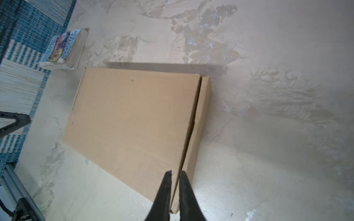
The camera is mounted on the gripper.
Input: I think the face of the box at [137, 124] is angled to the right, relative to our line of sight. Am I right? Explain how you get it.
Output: Normal (right, down, forward): x=-0.41, y=-0.20, z=-0.89
Result: No.
